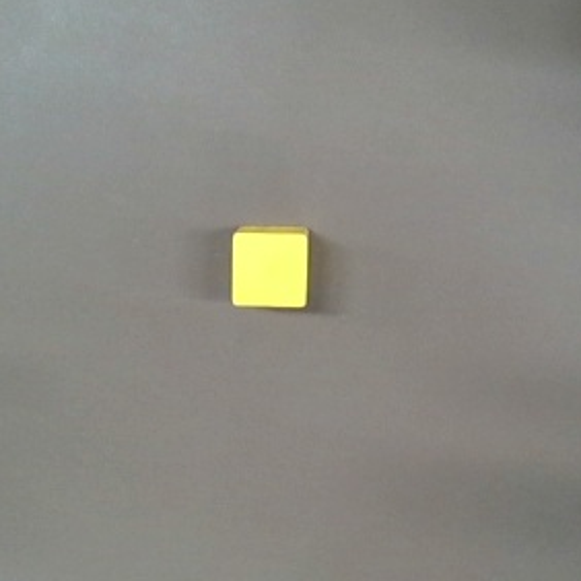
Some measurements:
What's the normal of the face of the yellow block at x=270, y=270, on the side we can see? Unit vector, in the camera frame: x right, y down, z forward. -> [-0.05, 0.16, -0.99]
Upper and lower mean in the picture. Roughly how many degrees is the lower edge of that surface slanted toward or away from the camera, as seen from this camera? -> 8 degrees away
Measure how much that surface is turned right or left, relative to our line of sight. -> 4 degrees left
